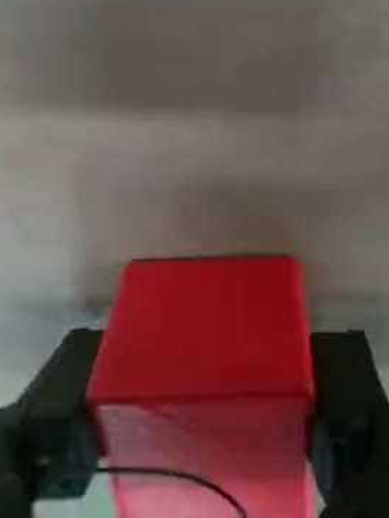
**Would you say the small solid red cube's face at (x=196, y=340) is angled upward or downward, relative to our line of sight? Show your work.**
Normal (right, down, forward): x=-0.07, y=-0.83, z=-0.55
Result: Up

